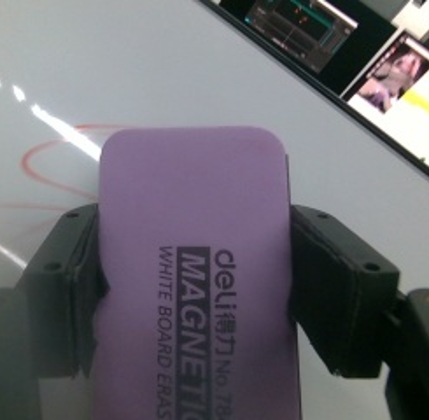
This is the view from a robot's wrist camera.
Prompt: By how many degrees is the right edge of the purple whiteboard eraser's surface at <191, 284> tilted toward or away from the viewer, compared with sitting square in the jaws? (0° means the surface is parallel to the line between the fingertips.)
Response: toward by 4 degrees

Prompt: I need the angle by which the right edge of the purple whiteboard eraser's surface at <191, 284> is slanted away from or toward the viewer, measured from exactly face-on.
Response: away by 1 degree

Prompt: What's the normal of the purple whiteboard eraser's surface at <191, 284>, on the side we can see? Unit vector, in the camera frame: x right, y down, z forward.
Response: [0.08, -0.08, -0.99]

